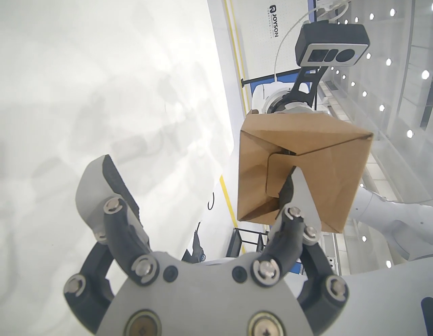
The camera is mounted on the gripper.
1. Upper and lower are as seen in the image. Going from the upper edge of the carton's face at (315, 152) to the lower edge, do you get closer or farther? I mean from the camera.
farther
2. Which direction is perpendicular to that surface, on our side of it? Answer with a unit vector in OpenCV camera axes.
x=-0.31, y=0.43, z=-0.85
